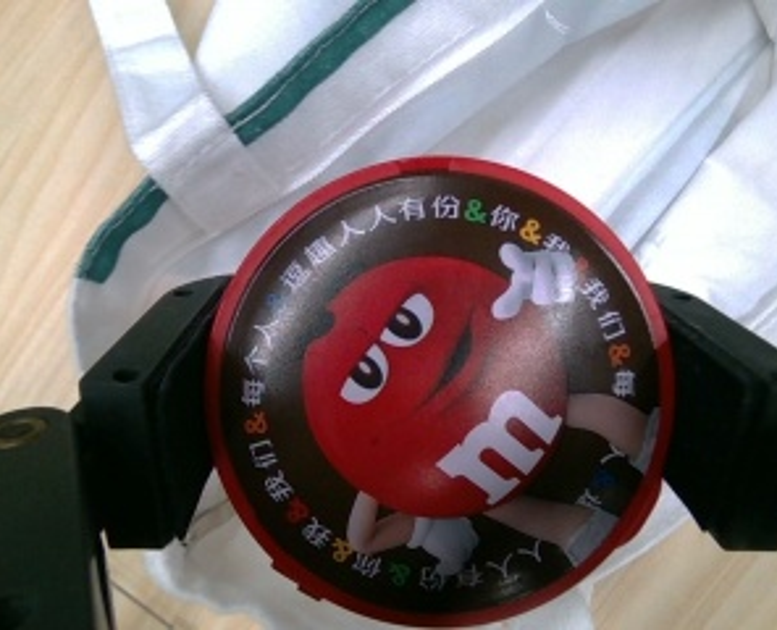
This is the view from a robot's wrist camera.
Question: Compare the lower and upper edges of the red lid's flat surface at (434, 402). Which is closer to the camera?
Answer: upper

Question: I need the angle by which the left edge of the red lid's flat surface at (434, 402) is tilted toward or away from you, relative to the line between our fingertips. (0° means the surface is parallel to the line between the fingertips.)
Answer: 2 deg away

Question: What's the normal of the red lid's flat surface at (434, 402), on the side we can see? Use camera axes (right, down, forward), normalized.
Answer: (-0.03, 0.07, -1.00)

